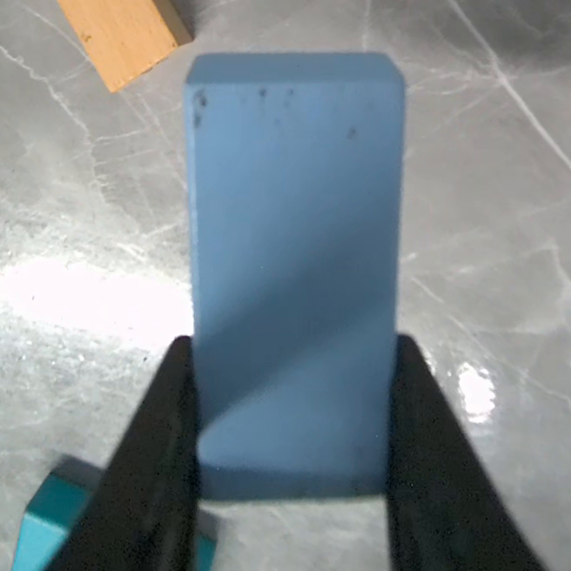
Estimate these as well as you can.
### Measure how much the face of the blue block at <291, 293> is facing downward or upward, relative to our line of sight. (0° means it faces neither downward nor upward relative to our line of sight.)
down by 32 degrees

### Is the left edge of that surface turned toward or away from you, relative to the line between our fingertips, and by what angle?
0 degrees

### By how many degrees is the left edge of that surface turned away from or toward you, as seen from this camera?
toward by 2 degrees

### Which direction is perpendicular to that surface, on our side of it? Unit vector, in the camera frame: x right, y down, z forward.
(0.03, 0.52, -0.85)

